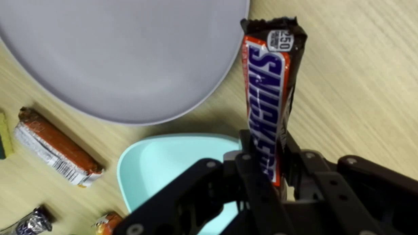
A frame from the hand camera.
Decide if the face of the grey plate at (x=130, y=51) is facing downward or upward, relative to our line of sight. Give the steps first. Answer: Normal (right, down, forward): [-0.21, 0.42, -0.88]
Result: down
